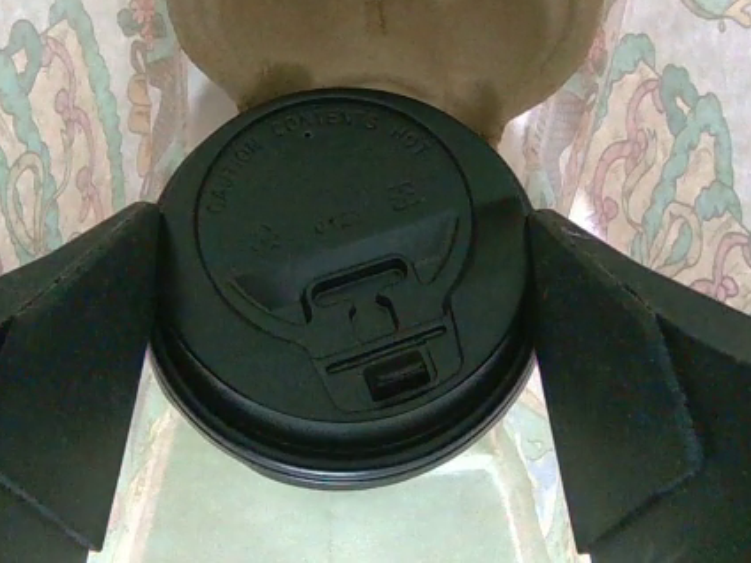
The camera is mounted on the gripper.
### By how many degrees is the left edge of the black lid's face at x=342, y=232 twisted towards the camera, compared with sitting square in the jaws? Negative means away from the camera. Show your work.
Normal (right, down, forward): (0.04, -0.36, -0.93)
Line between the fingertips: (1.00, 0.00, 0.04)
Result: 0

